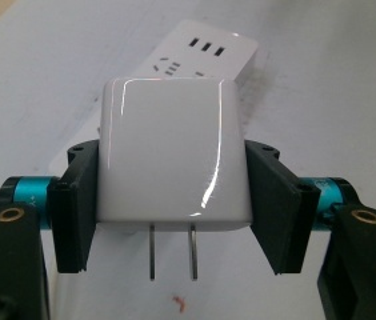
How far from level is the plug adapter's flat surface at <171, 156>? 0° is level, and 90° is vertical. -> 17 deg
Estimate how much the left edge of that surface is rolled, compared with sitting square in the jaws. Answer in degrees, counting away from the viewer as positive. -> 3
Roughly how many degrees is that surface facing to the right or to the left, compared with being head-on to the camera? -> right by 2 deg
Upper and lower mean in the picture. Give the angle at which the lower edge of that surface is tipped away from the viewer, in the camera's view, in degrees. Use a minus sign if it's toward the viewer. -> -16
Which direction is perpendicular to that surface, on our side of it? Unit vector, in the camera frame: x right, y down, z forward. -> x=0.09, y=-0.27, z=-0.96
